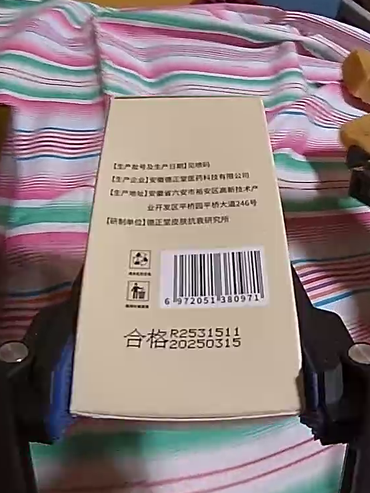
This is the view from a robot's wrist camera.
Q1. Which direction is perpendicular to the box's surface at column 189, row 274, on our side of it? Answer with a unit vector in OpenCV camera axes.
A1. x=0.03, y=-0.48, z=-0.88

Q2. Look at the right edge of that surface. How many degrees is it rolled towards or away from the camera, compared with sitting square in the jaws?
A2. Away from the camera by 1°.

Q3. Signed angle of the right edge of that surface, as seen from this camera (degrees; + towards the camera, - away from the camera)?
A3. -2

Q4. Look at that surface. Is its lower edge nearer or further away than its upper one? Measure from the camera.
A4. Nearer.

